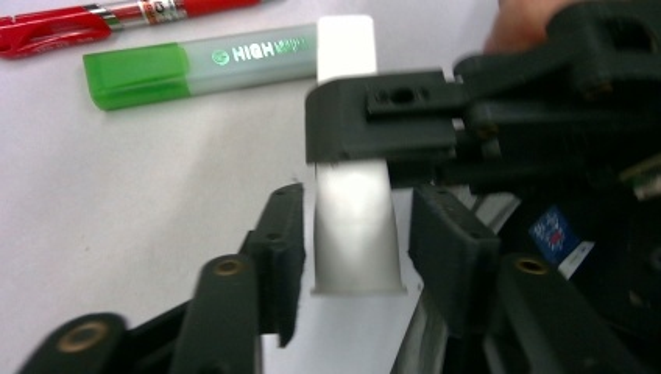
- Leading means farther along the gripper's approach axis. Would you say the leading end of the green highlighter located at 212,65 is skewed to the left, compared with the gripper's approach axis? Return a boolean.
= False
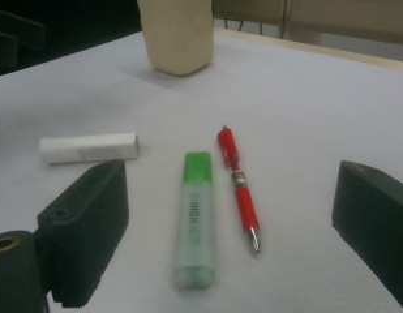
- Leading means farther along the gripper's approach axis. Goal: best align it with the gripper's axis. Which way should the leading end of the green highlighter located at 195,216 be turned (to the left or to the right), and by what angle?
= 0 degrees
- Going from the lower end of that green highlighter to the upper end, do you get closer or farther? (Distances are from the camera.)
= Farther
